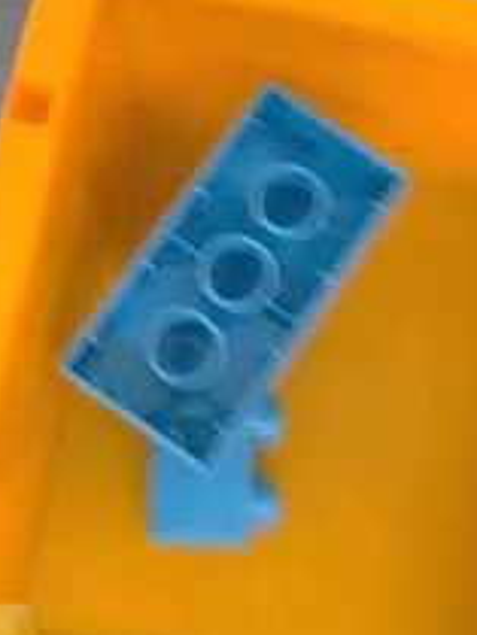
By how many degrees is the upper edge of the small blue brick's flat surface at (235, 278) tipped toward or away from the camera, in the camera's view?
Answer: Away from the camera by 7 deg.
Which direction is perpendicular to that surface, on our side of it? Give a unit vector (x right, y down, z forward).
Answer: [0.02, -0.09, -1.00]
